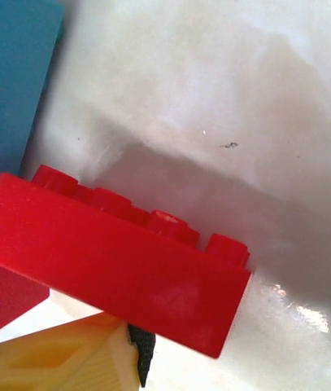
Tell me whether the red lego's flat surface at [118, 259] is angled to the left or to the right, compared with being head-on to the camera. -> to the left
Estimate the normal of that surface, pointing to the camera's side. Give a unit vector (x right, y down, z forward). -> [-0.31, -0.12, -0.94]
